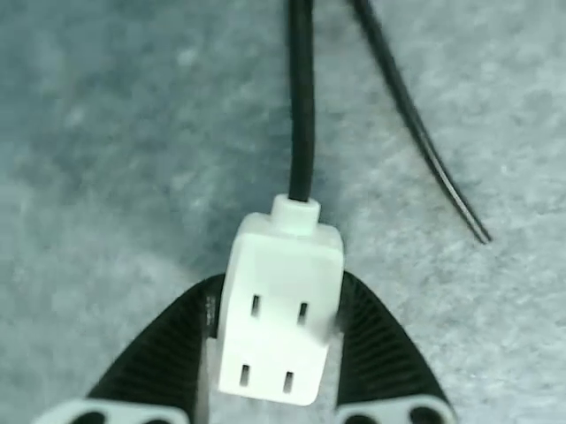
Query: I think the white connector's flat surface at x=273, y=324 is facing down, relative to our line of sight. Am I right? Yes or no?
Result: yes
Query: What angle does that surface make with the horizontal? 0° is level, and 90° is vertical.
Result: 12 degrees
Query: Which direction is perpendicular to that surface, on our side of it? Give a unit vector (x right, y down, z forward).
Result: (0.00, 0.32, -0.95)
